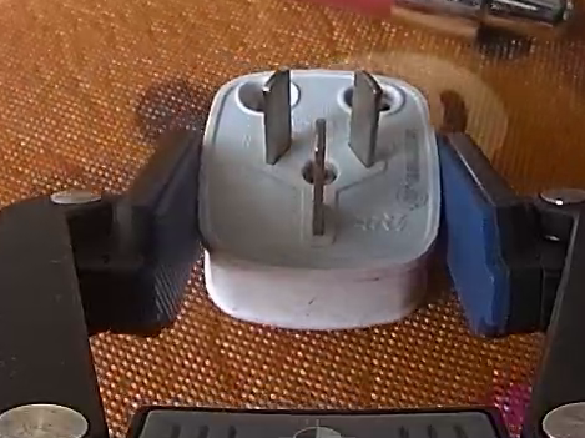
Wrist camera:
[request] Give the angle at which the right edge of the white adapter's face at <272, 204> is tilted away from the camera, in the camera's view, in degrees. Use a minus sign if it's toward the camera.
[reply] -3
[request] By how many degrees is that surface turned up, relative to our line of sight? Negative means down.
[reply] 31
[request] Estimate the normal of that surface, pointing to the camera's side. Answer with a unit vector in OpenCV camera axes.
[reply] [-0.03, -0.51, -0.86]
